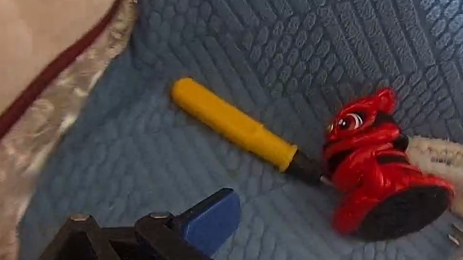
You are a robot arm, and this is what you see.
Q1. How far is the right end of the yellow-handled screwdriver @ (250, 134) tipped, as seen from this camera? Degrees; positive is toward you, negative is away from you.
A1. 0

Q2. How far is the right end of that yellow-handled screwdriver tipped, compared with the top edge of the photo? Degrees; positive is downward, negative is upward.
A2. 33

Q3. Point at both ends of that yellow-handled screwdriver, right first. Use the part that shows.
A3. (329, 183) and (173, 83)

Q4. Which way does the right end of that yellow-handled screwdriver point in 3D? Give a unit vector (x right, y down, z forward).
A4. (0.84, 0.53, -0.05)

